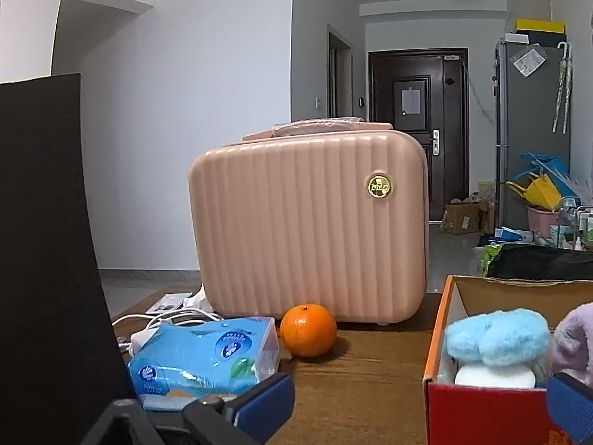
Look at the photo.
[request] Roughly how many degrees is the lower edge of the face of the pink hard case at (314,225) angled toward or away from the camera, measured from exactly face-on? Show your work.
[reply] Normal (right, down, forward): [-0.35, 0.19, -0.92]
Result: 12 deg away
